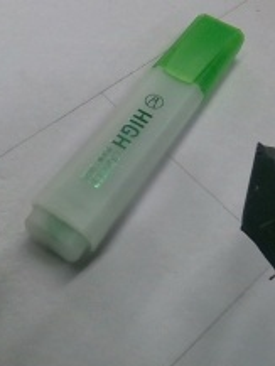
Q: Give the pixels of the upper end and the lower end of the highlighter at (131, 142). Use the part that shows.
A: (227, 20) and (46, 249)
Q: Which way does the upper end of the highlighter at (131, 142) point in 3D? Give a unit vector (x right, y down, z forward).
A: x=0.52, y=-0.71, z=0.47
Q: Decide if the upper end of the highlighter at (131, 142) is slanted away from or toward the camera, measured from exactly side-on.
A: Away from the camera
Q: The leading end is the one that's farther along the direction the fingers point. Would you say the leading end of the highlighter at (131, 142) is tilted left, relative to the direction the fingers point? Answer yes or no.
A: No
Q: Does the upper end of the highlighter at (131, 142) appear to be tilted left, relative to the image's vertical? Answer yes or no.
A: No
